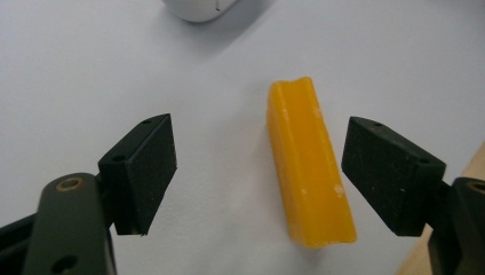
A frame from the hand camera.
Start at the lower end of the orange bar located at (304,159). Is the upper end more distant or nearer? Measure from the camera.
more distant
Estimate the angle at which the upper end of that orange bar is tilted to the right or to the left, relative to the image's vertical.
12 degrees left
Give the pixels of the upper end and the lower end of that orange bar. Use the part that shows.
(287,79) and (322,246)
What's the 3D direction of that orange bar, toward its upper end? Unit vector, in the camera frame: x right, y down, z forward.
x=-0.14, y=-0.96, z=0.25
